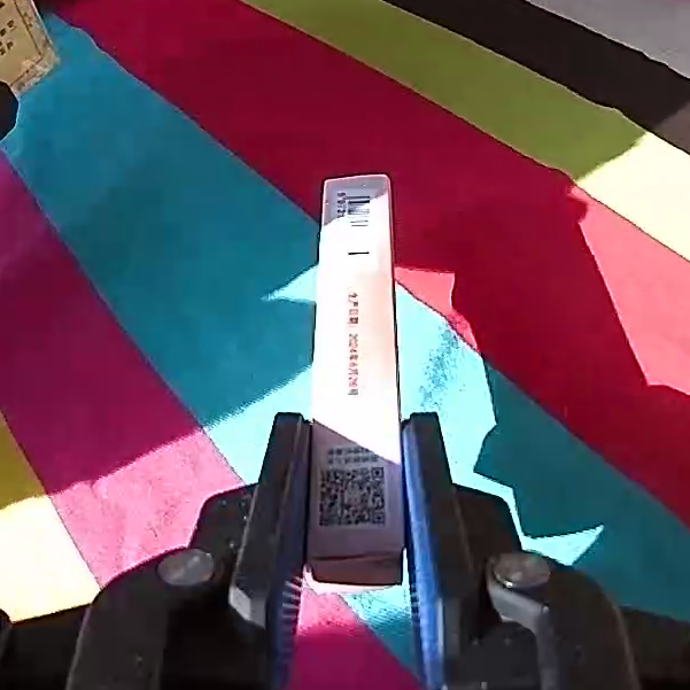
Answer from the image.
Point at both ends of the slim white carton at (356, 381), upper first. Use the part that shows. (359, 173) and (353, 587)
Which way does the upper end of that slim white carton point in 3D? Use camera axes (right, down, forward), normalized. (0.02, -0.82, 0.57)
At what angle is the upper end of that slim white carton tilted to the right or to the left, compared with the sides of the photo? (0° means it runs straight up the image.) To the right by 1 degree
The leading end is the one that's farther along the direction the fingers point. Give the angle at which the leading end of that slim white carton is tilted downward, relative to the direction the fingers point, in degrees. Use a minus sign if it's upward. -33
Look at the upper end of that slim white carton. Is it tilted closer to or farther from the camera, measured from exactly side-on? Farther from the camera
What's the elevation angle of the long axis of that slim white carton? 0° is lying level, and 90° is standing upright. 0 degrees
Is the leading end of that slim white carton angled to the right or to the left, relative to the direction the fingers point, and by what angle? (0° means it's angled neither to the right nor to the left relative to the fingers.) To the right by 1 degree
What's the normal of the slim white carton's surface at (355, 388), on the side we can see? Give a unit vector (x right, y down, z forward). (-0.11, -0.57, -0.81)
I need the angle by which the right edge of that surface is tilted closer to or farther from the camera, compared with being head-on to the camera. Closer to the camera by 7 degrees
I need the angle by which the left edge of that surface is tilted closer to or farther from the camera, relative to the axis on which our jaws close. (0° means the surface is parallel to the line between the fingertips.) Farther from the camera by 6 degrees
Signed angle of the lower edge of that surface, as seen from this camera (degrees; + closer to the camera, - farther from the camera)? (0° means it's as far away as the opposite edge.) 31
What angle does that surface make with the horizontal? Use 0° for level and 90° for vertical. 1 degree
